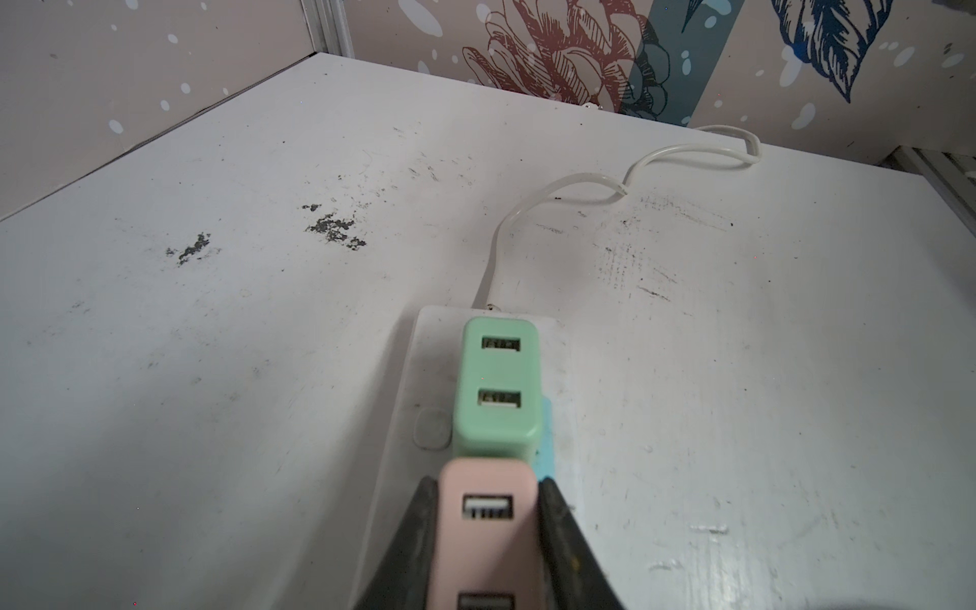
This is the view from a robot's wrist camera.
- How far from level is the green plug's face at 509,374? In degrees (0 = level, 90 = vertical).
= 2°.
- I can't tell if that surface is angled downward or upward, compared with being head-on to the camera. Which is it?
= Up.
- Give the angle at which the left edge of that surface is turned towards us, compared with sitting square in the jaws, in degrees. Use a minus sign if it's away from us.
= 1
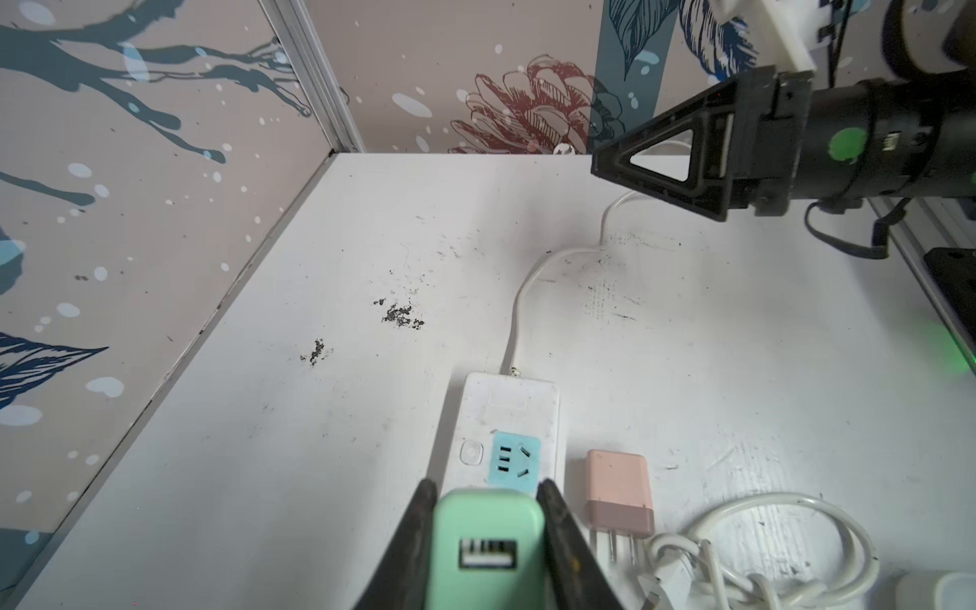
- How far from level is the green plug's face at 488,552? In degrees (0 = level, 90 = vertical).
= 25°.
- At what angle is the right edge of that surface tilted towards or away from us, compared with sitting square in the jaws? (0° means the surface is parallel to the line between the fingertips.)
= 3° away.
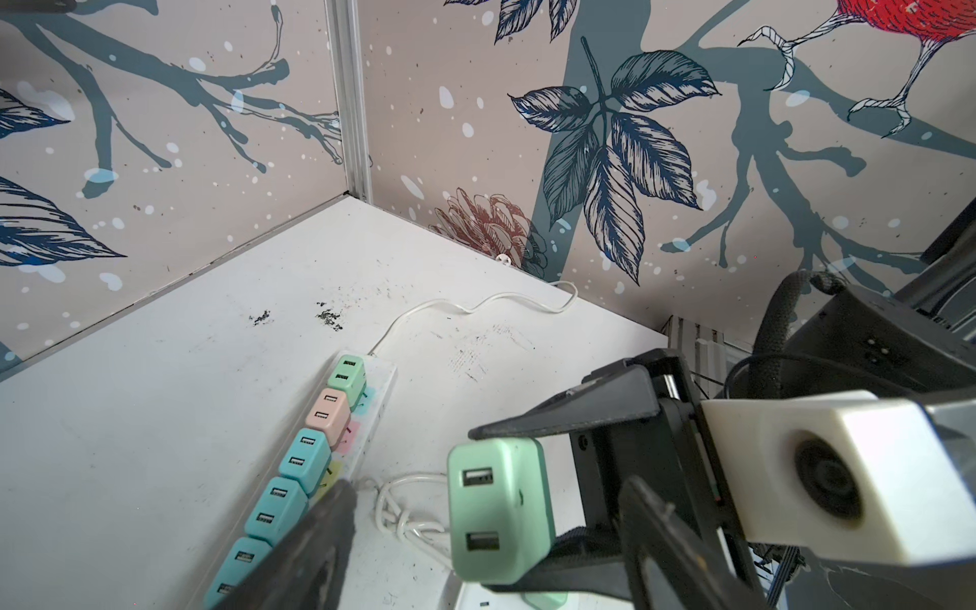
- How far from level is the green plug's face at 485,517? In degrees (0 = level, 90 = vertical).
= 41°.
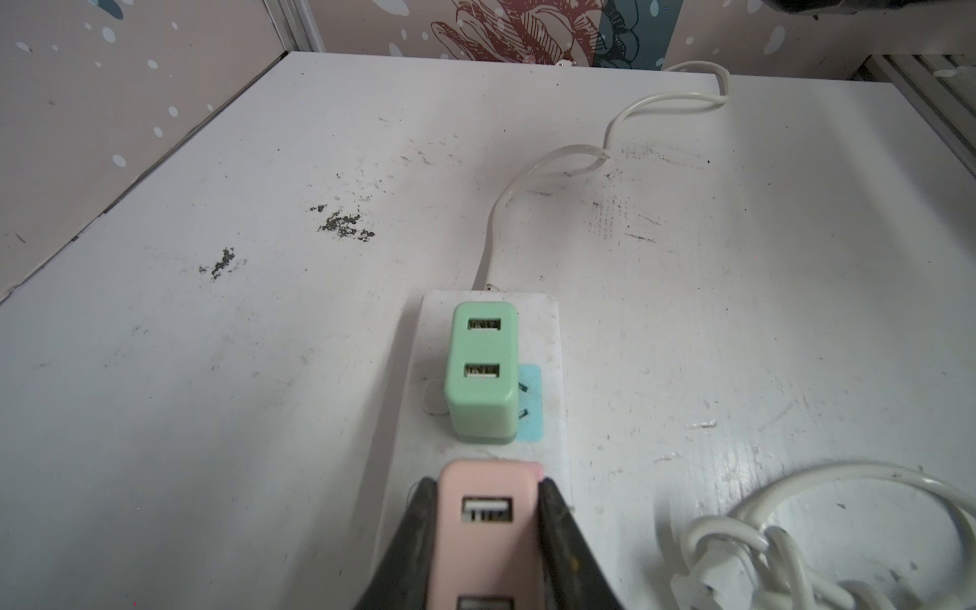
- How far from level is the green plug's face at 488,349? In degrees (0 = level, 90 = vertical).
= 1°.
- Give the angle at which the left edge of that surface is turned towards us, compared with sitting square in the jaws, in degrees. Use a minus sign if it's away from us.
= -2
